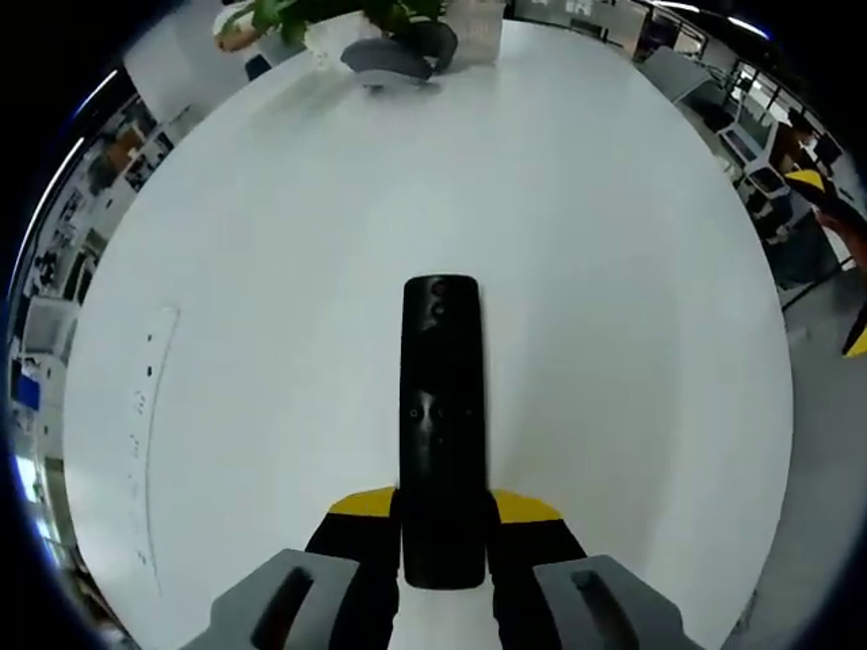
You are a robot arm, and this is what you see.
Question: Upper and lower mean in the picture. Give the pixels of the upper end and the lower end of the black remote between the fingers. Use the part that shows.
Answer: (443, 275) and (444, 588)

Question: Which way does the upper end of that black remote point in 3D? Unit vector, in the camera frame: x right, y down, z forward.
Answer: [0.01, -0.93, 0.36]

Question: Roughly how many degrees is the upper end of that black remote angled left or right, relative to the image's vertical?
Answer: 0°

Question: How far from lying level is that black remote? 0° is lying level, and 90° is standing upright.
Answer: 1°

